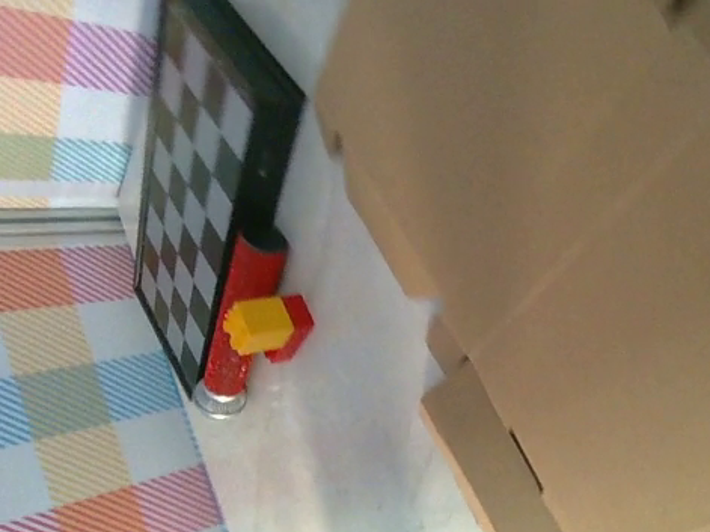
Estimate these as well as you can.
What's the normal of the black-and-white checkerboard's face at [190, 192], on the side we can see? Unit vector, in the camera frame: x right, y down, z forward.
x=-0.83, y=0.10, z=-0.56
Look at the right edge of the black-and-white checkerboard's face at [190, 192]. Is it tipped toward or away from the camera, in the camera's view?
Toward
